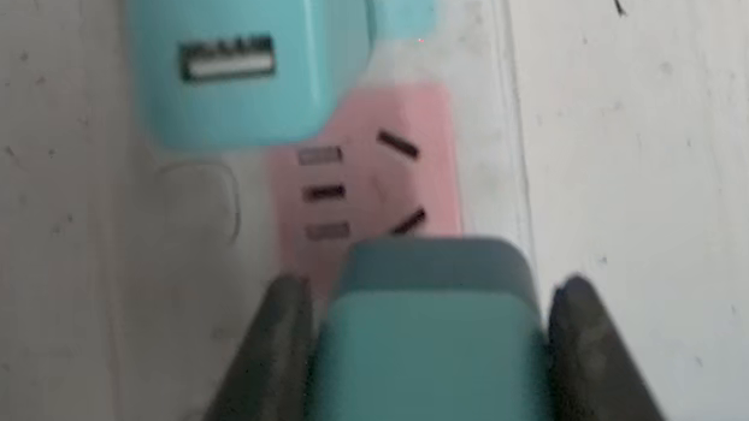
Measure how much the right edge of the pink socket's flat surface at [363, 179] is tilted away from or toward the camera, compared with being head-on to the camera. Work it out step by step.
Normal (right, down, forward): x=-0.13, y=0.37, z=-0.92
Result: toward the camera by 9°
